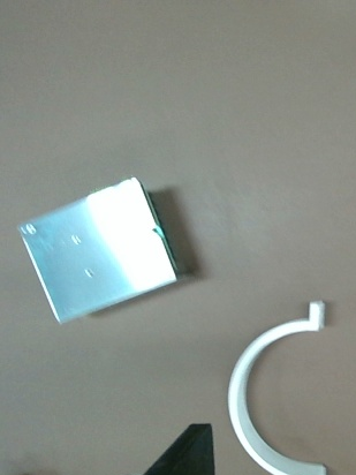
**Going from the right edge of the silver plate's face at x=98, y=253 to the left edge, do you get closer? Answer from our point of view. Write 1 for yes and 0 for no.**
0

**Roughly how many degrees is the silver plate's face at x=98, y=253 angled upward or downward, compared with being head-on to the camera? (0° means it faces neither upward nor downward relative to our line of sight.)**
Downward by 4 deg

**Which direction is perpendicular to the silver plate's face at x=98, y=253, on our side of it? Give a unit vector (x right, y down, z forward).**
x=-0.45, y=0.02, z=-0.89

